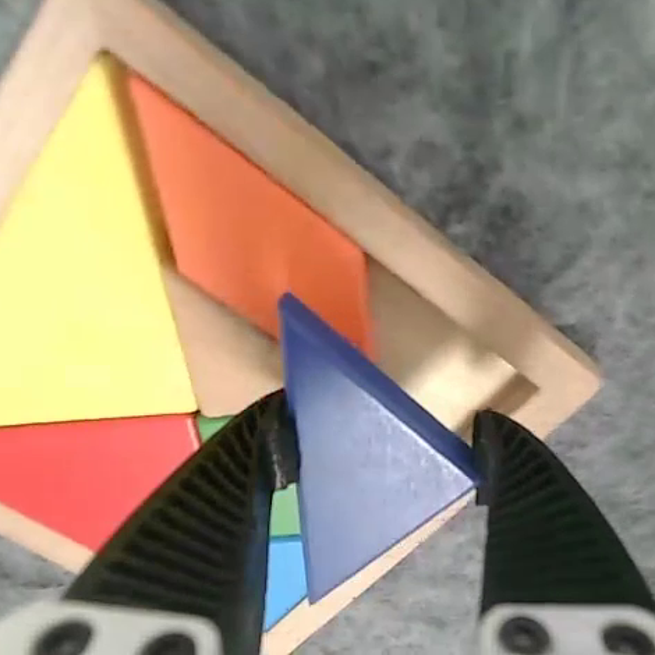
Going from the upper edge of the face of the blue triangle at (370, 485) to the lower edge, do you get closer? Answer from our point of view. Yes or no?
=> no
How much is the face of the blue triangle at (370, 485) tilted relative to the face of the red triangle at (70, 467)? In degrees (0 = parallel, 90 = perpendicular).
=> 13 degrees
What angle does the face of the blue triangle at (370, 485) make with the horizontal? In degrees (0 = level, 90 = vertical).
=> 11 degrees
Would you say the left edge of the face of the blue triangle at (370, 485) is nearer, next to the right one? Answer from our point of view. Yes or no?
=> no
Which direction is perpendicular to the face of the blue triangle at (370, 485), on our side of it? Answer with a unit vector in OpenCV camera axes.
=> [-0.28, 0.41, -0.87]
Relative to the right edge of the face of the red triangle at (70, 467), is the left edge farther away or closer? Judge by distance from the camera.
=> farther away
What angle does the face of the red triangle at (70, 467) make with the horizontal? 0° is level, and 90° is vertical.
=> 2 degrees
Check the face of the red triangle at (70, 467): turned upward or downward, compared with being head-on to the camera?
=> downward
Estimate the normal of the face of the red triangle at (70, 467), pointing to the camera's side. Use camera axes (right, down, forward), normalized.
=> [-0.09, 0.51, -0.85]
